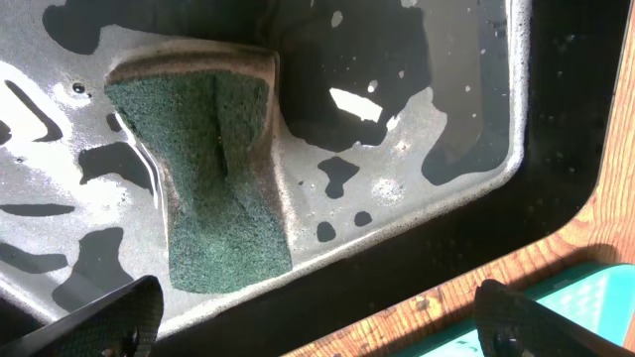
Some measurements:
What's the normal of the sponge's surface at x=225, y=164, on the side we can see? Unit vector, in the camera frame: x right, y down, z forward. x=0.33, y=0.47, z=-0.82
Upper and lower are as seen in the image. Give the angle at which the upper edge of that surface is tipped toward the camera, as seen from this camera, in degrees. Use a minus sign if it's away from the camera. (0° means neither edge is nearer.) 26
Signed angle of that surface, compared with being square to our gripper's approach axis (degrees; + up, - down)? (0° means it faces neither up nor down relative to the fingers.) -4
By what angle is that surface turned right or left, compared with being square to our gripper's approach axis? Right by 19°
